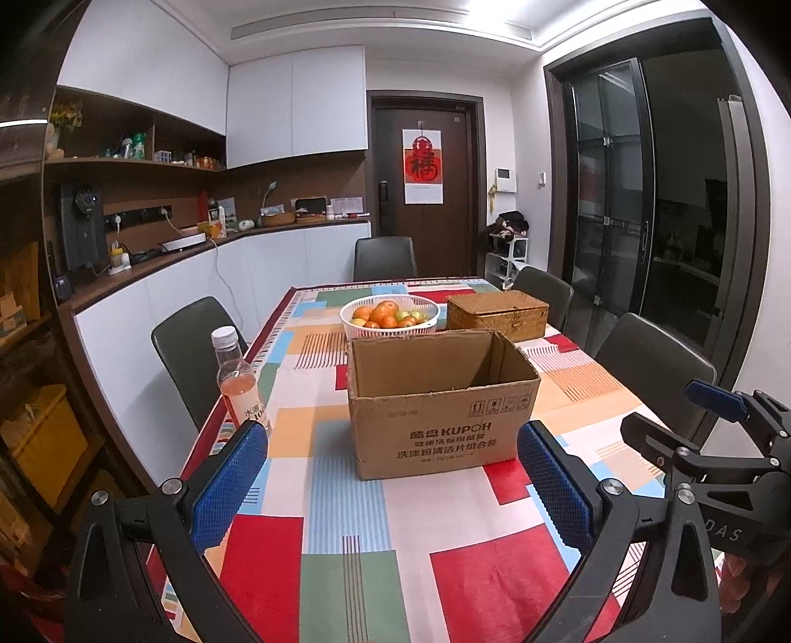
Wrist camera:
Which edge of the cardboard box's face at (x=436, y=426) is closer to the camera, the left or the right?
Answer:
left
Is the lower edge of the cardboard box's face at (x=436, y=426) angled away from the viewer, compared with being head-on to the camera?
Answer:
yes
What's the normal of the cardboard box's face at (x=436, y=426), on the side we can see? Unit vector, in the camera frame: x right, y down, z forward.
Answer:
x=0.10, y=0.41, z=-0.90
